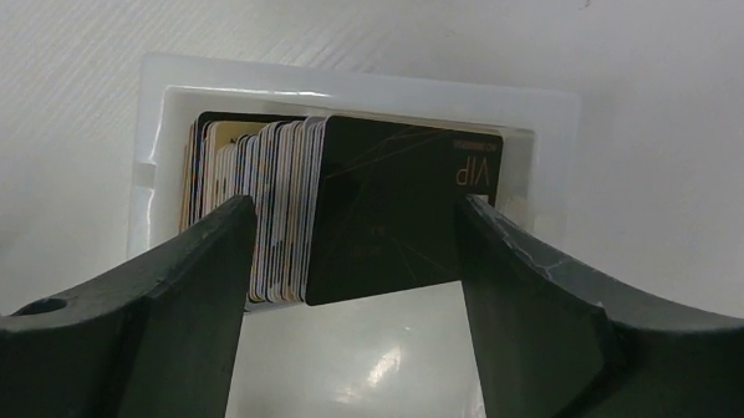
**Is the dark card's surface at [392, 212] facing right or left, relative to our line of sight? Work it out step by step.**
Normal (right, down, forward): [0.46, 0.24, -0.86]
Result: Right

